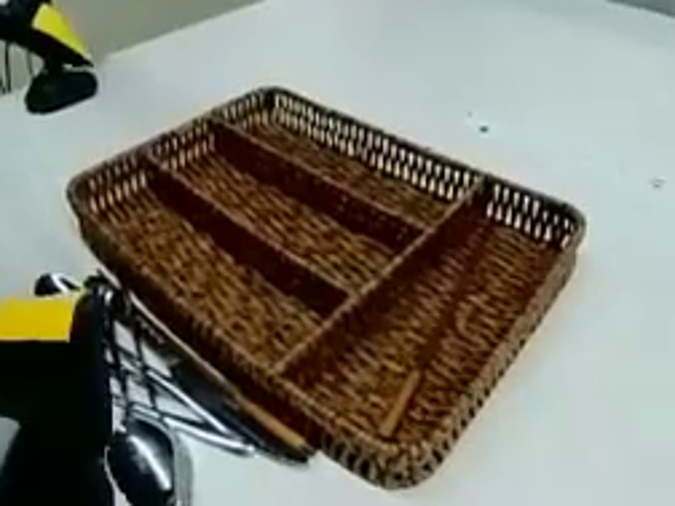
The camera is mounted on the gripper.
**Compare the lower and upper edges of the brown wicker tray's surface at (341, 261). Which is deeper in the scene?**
Upper

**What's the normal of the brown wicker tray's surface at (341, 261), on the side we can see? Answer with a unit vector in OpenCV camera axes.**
(-0.02, -0.71, -0.71)

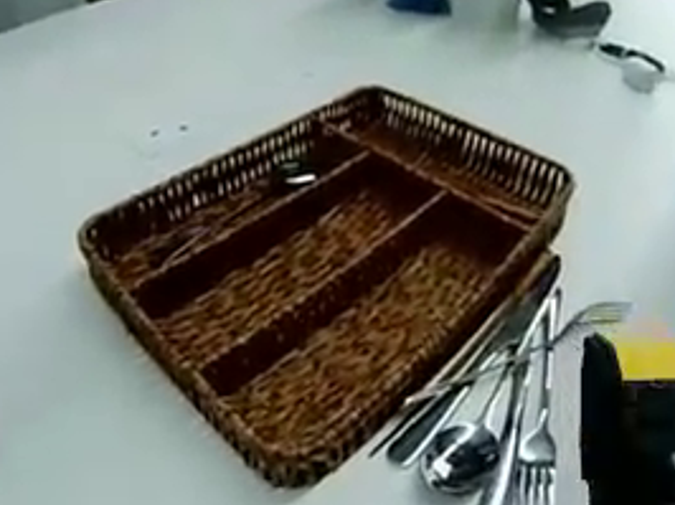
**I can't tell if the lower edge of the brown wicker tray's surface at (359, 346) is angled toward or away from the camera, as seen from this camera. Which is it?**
Toward

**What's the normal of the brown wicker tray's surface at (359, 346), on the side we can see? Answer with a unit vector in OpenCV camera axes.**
(0.04, -0.70, -0.71)

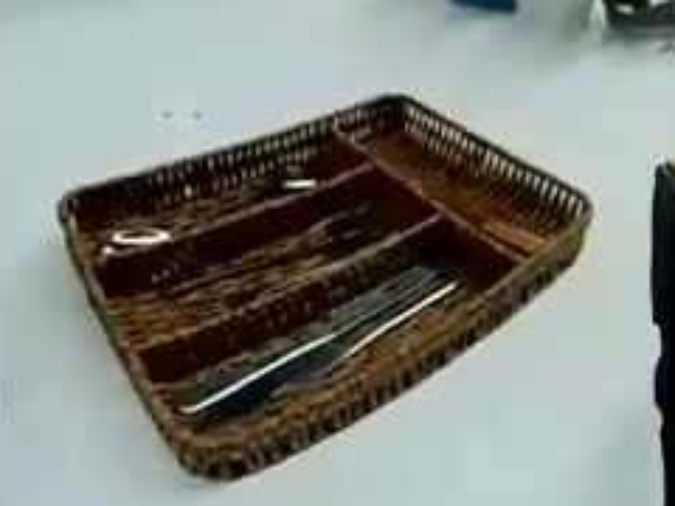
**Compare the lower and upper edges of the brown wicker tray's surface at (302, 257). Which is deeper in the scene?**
Upper

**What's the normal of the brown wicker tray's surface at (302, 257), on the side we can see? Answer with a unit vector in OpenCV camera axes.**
(0.05, -0.70, -0.71)

